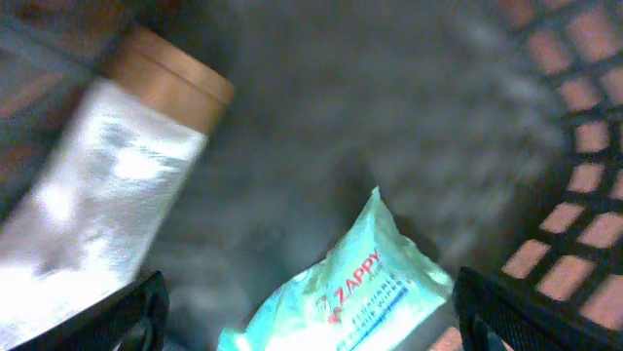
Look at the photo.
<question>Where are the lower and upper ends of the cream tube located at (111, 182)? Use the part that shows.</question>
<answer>(14, 350) and (185, 52)</answer>
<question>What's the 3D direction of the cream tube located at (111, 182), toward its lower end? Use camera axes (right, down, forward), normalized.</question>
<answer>[-0.54, 0.84, 0.09]</answer>
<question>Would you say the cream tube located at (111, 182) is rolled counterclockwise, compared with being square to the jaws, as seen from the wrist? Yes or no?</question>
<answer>no</answer>
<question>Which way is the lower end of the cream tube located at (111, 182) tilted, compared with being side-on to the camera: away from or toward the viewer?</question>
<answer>away from the viewer</answer>
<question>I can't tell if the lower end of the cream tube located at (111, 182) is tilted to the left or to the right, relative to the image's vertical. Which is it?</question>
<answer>to the left</answer>
